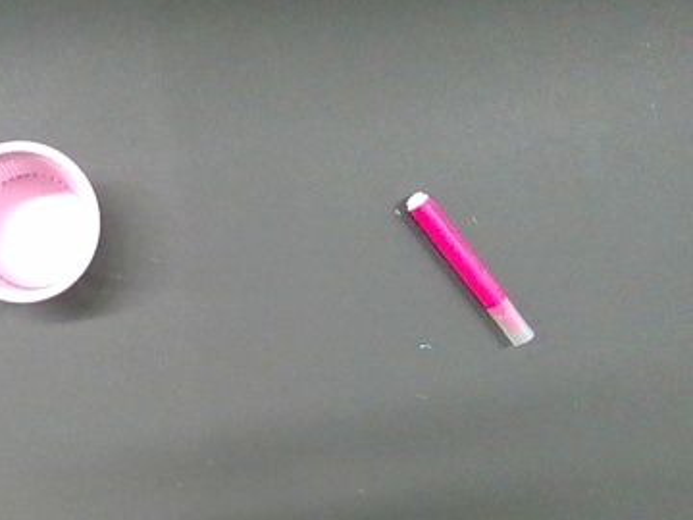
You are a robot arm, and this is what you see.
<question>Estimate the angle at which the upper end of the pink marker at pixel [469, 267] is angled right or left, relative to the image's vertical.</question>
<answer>Left by 38°</answer>
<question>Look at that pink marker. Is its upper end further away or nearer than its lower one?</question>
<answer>Nearer</answer>
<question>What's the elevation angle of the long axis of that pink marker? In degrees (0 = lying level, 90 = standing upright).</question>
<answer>1°</answer>
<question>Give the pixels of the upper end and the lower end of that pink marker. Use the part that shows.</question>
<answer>[412, 195] and [527, 341]</answer>
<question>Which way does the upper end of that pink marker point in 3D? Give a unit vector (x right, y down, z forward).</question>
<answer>[-0.62, -0.76, -0.21]</answer>
